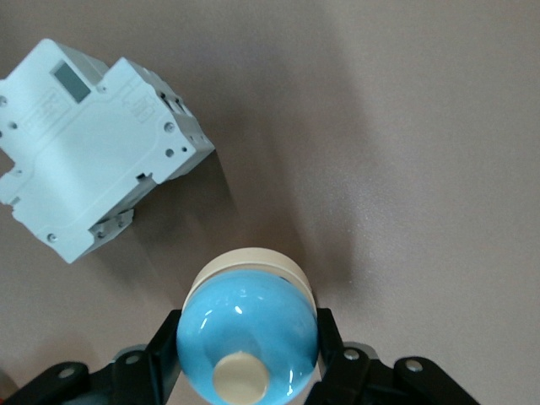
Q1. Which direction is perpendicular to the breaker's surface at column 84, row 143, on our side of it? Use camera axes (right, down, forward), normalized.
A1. x=-0.04, y=0.19, z=-0.98

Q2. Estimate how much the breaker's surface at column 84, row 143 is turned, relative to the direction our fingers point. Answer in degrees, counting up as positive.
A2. -4

